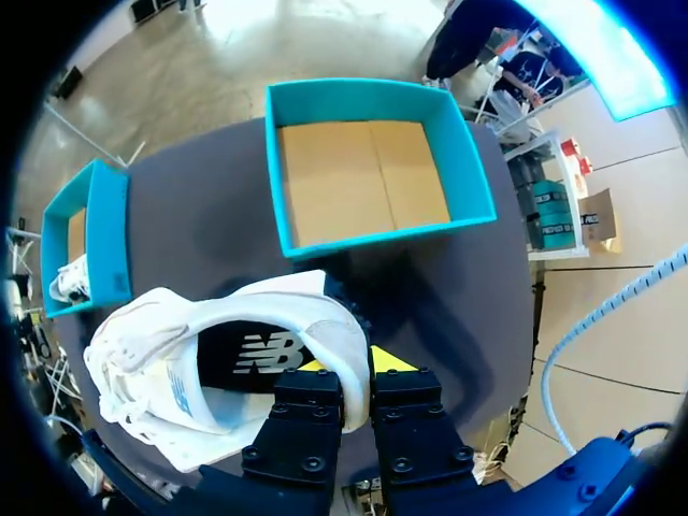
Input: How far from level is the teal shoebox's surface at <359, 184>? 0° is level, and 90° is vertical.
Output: 1 degree
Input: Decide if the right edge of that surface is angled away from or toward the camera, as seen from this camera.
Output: away from the camera
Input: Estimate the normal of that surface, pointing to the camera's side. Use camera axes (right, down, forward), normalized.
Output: (0.18, -0.05, -0.98)
